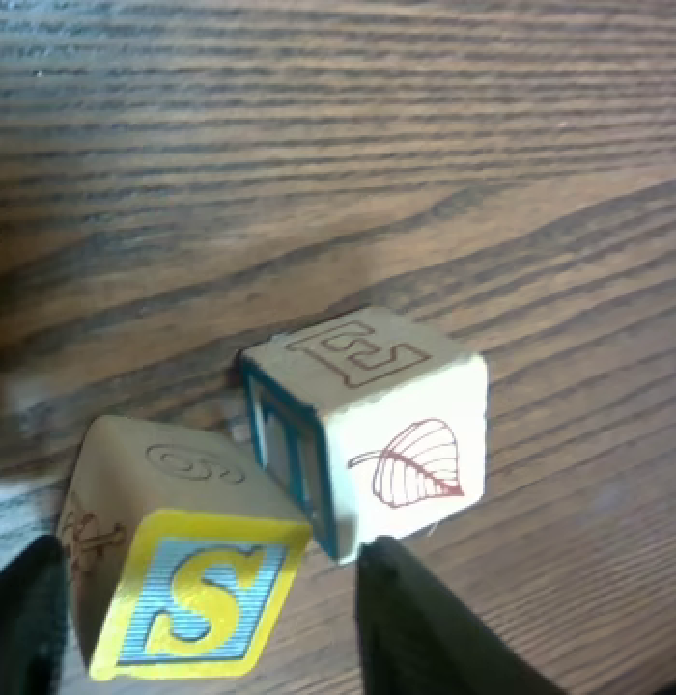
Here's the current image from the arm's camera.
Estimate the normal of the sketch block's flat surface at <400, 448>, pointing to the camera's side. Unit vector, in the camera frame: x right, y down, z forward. (0.53, 0.28, -0.80)
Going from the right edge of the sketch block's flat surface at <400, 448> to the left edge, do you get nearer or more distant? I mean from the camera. Nearer.
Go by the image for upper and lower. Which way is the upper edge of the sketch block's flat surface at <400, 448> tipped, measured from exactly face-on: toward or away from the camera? Toward.
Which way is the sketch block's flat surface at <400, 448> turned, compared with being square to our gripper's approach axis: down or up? Up.
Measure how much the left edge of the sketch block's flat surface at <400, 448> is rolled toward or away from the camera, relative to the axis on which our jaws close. Toward by 21°.
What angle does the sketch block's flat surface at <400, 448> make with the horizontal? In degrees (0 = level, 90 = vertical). 4°.
